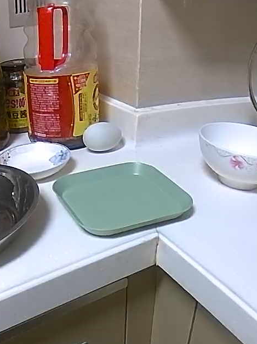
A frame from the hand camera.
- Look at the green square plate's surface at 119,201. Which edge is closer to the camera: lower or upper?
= the lower edge
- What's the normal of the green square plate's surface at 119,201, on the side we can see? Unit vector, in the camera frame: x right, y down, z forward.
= [-0.02, -0.90, -0.43]
